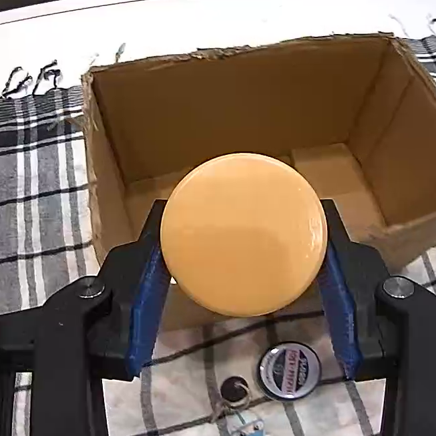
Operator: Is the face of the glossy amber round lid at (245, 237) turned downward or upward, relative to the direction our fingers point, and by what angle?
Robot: Up by 29°
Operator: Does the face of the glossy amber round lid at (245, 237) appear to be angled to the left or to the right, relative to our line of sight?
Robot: Right
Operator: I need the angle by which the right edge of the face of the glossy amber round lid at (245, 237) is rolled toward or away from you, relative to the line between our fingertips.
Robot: Away by 8°
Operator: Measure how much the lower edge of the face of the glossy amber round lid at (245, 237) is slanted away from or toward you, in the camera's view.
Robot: Away by 4°
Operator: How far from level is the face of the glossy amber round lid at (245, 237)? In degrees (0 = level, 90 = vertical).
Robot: 26°
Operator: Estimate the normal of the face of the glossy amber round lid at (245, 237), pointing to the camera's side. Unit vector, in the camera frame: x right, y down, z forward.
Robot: [0.09, 0.03, -1.00]
